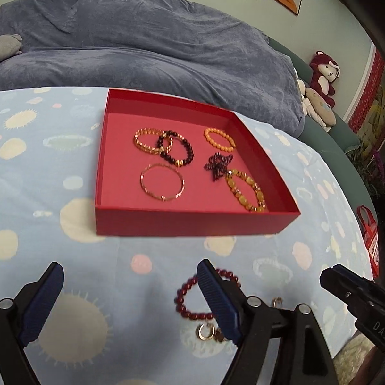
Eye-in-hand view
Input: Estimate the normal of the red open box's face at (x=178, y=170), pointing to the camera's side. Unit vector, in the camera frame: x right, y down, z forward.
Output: (0.36, -0.62, -0.69)
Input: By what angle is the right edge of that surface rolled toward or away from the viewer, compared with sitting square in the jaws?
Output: away by 6 deg
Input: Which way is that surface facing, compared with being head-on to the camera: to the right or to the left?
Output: right
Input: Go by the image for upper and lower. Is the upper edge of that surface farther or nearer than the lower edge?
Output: farther
